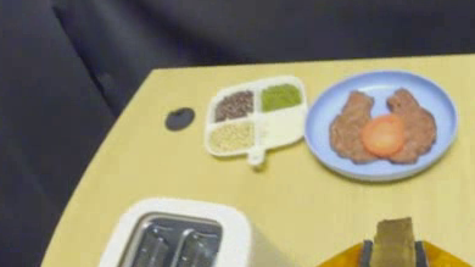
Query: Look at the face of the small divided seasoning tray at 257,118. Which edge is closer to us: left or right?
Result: right
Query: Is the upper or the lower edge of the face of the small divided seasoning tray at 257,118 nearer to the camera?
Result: lower
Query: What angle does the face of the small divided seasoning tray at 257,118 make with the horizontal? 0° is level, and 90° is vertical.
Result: 2 degrees
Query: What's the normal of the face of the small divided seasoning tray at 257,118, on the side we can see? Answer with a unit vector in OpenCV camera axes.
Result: (-0.31, -0.66, -0.68)
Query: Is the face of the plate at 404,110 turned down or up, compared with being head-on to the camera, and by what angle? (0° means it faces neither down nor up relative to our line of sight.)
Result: up by 43 degrees
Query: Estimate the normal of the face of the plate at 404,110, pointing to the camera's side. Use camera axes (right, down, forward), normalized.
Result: (-0.33, -0.63, -0.70)
